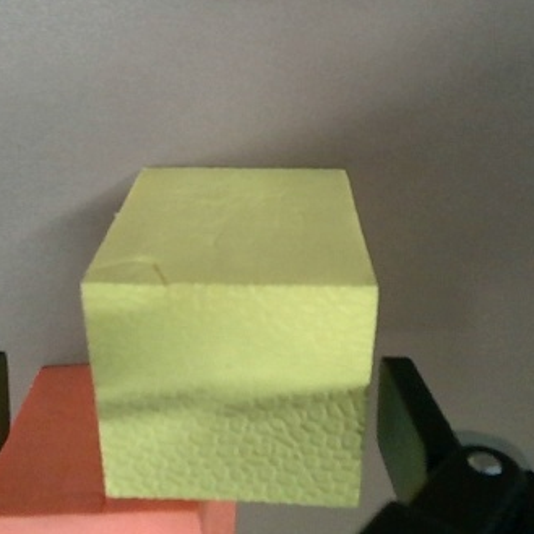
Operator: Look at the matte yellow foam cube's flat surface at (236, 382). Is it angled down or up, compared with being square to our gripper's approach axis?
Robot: Down
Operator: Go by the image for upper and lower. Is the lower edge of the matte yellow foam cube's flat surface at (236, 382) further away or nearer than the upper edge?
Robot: Further away
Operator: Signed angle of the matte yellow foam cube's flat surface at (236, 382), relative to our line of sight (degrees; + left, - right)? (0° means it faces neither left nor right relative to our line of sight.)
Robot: 5
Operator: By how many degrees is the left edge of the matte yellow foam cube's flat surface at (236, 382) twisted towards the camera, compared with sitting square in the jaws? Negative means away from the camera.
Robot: -4
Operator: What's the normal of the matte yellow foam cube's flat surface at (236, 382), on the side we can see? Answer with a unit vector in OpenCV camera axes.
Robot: (-0.02, 0.49, -0.87)
